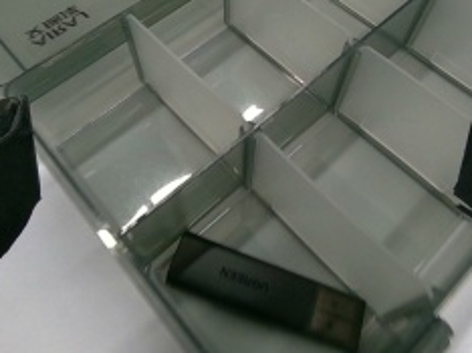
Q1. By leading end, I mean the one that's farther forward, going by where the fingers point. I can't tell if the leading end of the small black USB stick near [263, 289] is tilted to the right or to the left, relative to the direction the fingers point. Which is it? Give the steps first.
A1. Ends: left [172, 253]; right [363, 328]
Axis, right to left (right, down, forward): [-0.94, -0.33, 0.09]
Fingers: [-0.03, -0.44, 0.90]
Result: left

